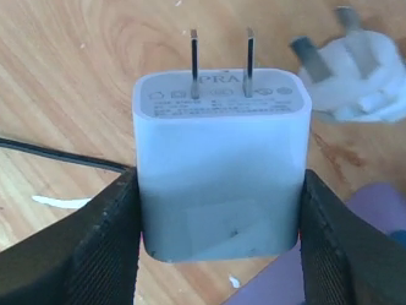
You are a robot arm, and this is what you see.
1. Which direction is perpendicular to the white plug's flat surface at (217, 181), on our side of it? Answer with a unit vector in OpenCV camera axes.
x=0.04, y=0.50, z=-0.86
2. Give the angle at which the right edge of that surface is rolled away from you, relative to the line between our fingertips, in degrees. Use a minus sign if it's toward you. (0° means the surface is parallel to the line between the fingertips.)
6
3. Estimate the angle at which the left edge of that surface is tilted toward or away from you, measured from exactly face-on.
toward by 4°
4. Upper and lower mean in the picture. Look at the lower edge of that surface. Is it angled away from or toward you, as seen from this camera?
away
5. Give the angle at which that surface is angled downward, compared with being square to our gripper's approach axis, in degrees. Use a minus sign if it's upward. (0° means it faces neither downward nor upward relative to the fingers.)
-24
